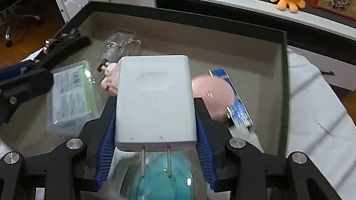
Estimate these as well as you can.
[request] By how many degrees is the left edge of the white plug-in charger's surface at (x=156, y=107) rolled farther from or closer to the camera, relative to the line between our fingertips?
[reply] 2 deg farther
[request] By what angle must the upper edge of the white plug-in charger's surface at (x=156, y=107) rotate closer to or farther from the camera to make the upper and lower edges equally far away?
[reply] turn it 22 deg closer to the camera
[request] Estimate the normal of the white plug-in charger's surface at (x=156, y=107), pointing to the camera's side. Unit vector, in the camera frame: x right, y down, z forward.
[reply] x=0.07, y=-0.40, z=-0.91
